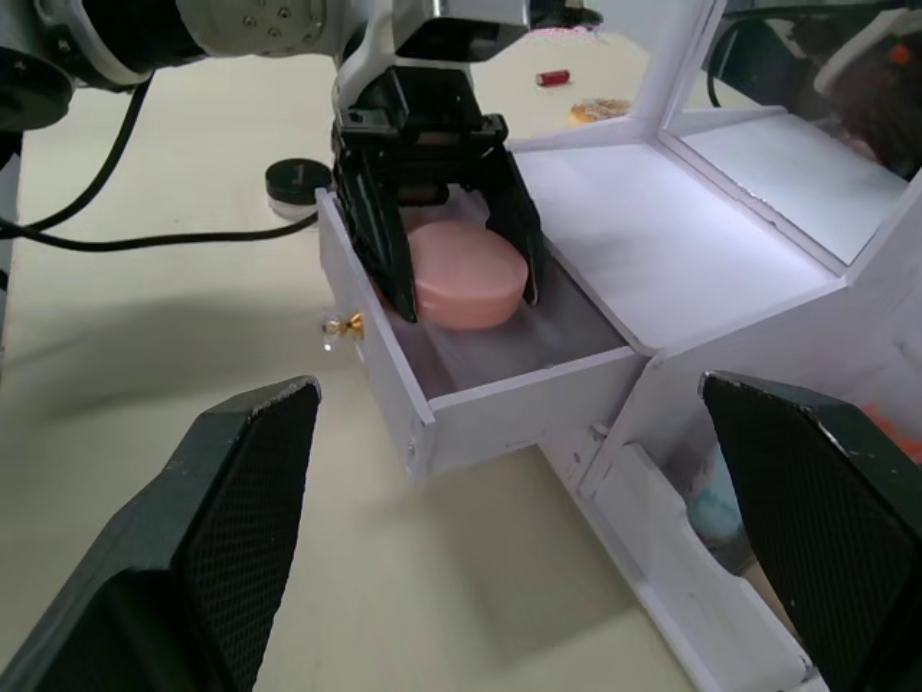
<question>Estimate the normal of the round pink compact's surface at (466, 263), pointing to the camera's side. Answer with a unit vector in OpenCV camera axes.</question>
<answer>x=0.23, y=-0.61, z=-0.76</answer>
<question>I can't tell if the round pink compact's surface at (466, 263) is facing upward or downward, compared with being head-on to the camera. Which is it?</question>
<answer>Up</answer>
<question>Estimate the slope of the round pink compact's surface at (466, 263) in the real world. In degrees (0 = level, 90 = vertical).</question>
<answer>7 degrees</answer>
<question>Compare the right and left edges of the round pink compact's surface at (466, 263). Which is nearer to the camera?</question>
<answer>Left</answer>
